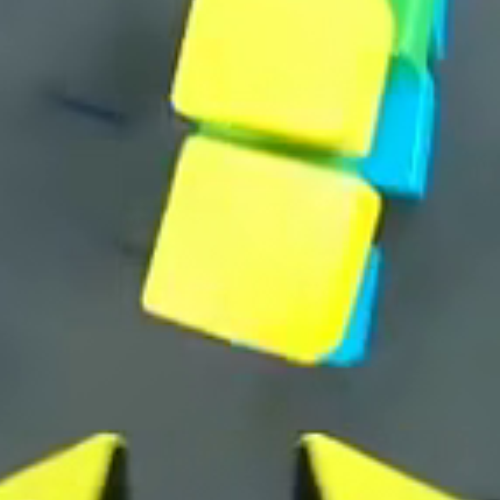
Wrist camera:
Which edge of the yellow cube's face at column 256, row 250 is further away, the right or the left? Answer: the left edge
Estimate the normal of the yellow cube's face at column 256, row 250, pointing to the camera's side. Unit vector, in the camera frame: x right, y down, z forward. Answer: [-0.27, -0.01, -0.96]
